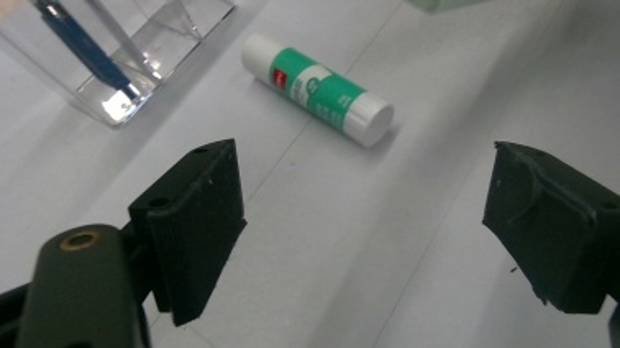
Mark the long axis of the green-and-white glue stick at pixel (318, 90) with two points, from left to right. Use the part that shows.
(244, 45) and (386, 131)
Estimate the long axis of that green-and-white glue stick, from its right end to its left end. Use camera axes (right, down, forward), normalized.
[-0.72, -0.53, 0.46]
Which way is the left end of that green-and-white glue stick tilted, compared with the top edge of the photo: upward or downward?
upward
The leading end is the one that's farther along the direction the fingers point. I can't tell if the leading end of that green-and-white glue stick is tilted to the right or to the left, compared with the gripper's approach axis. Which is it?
to the left
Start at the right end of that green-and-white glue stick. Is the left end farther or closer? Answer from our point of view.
farther
